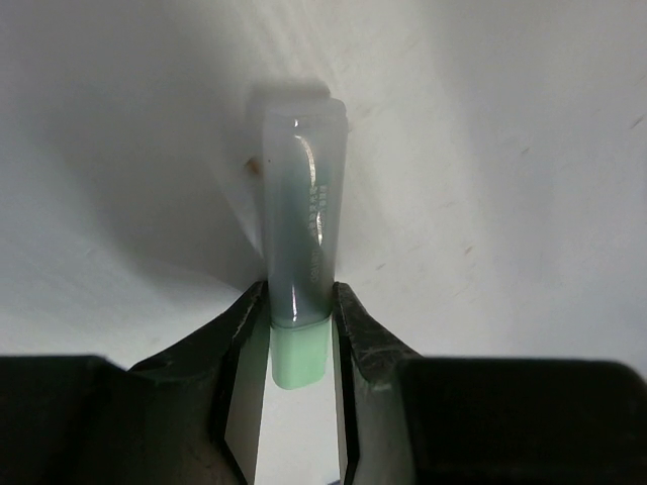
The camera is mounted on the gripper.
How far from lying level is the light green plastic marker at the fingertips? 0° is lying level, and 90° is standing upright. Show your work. Ends: lower (299, 388); upper (304, 97)
Axis, upper to lower (right, down, forward): (-0.04, 0.85, 0.53)
Up: (0.31, 0.62, -0.72)
Result: 7 degrees
